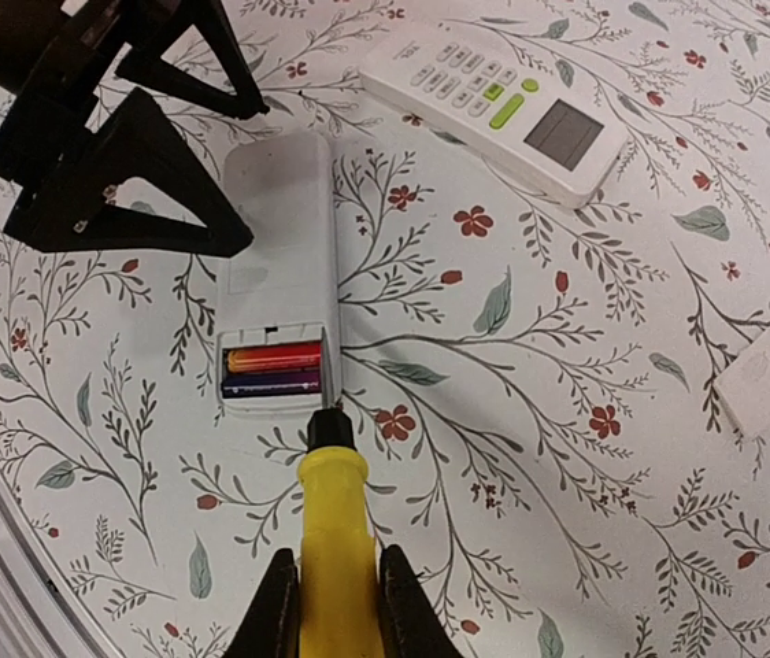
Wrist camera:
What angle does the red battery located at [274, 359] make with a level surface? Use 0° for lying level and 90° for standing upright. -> 1°.
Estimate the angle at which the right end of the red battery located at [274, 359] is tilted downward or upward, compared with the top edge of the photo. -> 5° up.
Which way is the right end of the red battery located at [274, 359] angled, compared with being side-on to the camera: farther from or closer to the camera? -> Closer.
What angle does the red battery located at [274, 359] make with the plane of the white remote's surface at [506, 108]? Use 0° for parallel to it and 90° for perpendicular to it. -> 1°.
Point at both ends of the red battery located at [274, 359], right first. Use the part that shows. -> [322, 354] and [227, 363]
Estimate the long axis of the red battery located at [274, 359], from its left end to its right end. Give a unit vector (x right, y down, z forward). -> (0.99, -0.11, -0.11)
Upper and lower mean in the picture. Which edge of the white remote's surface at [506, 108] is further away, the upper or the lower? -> Upper.
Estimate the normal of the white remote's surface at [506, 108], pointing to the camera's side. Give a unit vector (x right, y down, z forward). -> (-0.11, -0.26, -0.96)
